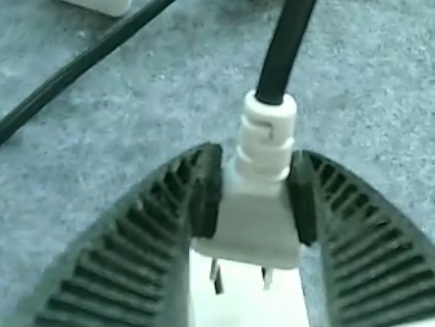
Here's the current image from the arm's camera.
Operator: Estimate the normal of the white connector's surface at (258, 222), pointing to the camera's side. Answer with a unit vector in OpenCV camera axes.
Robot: (-0.16, 0.39, -0.91)
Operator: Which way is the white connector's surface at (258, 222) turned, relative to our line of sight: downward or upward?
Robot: down
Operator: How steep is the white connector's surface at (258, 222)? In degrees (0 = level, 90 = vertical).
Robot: 41 degrees
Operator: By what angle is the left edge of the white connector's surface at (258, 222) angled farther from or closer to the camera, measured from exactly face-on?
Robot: 6 degrees farther
